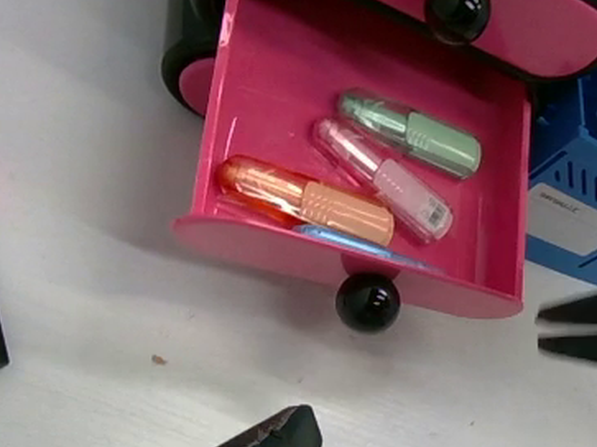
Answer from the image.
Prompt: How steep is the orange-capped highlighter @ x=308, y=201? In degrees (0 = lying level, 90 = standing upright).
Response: 2°

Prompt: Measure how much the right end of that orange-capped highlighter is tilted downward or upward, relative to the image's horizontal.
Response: 17° downward

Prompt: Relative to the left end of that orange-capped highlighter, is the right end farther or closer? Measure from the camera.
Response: farther

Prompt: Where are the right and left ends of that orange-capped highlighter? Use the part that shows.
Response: x=394, y=228 and x=216, y=173

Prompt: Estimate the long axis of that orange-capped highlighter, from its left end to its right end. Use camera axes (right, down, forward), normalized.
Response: x=0.94, y=0.26, z=0.24

